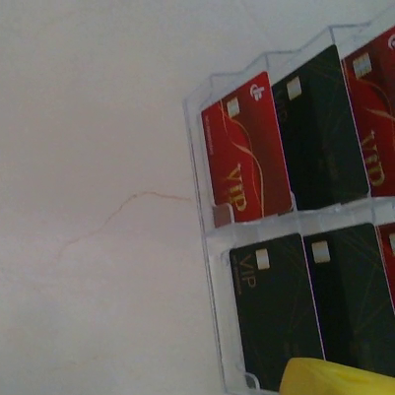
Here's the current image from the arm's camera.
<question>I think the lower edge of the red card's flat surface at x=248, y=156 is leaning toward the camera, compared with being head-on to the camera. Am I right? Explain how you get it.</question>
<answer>Normal (right, down, forward): (-0.70, -0.11, -0.70)
Result: yes</answer>
